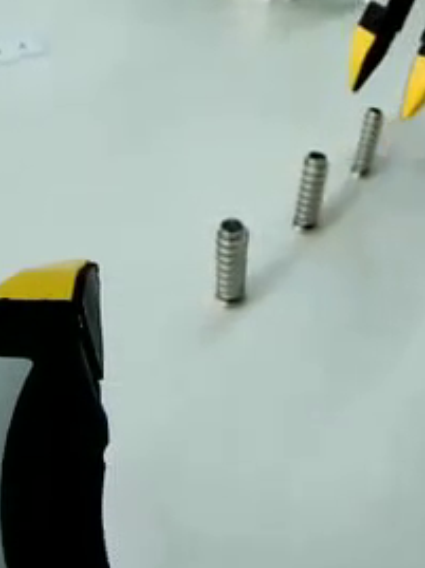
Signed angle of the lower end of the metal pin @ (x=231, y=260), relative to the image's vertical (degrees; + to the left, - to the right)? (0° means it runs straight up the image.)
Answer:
3
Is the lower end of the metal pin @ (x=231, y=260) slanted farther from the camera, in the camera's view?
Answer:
Yep
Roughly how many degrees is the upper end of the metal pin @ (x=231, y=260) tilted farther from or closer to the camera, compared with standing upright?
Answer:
2 deg farther from the camera
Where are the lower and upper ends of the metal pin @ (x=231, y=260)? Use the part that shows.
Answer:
(x=229, y=303) and (x=233, y=218)
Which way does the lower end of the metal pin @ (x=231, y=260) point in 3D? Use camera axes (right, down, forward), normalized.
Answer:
(-0.01, 0.64, 0.77)
